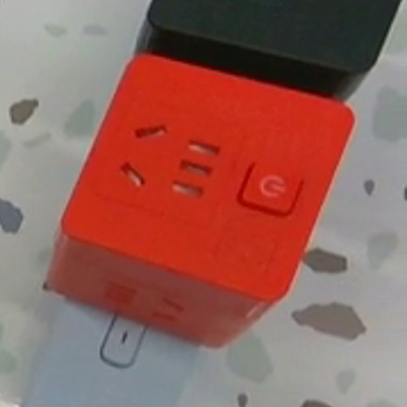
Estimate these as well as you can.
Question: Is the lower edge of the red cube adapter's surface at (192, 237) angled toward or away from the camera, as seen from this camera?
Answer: Toward the camera.

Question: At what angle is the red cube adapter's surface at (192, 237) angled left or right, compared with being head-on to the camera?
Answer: Right by 11°.

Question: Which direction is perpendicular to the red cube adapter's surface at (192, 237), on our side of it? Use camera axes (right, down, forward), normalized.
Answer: [0.19, -0.35, -0.92]

